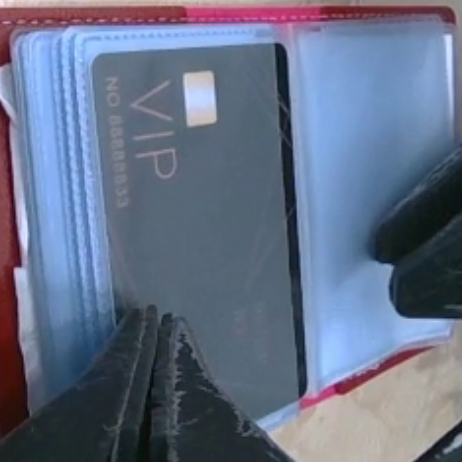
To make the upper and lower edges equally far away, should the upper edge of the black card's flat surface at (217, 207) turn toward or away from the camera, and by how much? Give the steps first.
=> Normal (right, down, forward): x=0.69, y=0.08, z=-0.72
Result: Turn it 4 degrees away from the camera
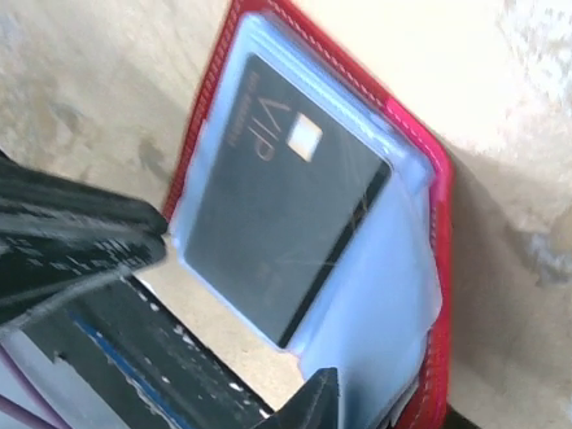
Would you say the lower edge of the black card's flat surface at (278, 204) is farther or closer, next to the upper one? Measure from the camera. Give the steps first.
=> Normal (right, down, forward): x=-0.64, y=0.27, z=-0.72
Result: Farther
